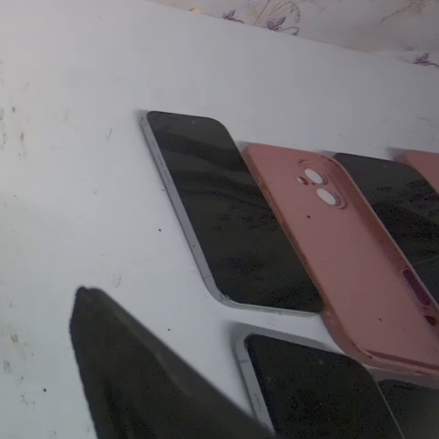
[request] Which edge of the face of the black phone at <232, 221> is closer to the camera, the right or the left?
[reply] left
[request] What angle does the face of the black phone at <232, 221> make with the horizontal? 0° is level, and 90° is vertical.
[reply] 2°
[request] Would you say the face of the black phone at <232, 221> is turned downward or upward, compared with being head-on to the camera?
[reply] up
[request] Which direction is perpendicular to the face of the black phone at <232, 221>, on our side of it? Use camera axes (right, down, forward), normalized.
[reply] x=0.60, y=-0.46, z=-0.65
